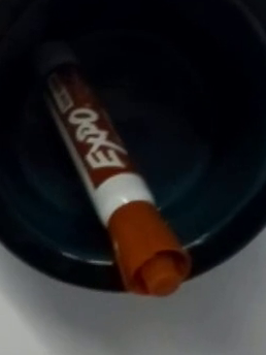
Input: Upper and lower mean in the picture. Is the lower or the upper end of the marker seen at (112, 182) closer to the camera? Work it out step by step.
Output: Ends: lower (167, 295); upper (57, 69)
Axis, upper to lower (right, down, forward): (0.33, 0.65, -0.68)
Result: lower
